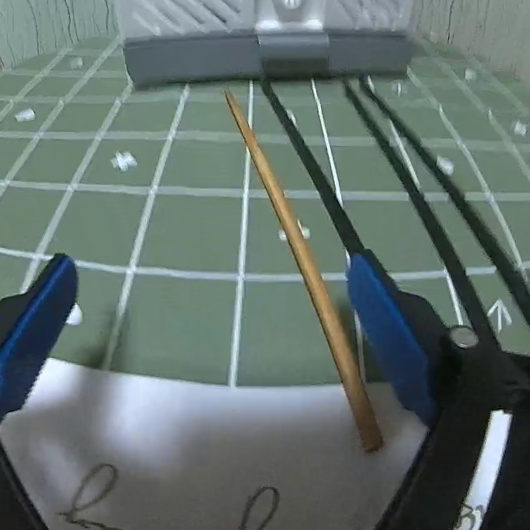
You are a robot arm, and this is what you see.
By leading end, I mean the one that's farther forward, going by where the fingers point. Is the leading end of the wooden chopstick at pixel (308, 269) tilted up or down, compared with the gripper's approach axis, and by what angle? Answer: Up by 23°.
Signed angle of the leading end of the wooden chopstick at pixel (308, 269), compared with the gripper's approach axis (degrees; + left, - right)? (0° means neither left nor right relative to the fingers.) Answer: 11
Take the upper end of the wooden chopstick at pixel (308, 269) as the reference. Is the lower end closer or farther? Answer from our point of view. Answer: Closer.
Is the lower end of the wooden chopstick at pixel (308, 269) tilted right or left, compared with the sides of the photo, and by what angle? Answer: Right by 23°.
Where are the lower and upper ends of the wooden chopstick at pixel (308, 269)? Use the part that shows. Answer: (379, 448) and (228, 91)
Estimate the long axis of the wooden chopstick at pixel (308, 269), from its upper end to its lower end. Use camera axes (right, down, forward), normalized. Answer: x=0.28, y=0.80, z=-0.54
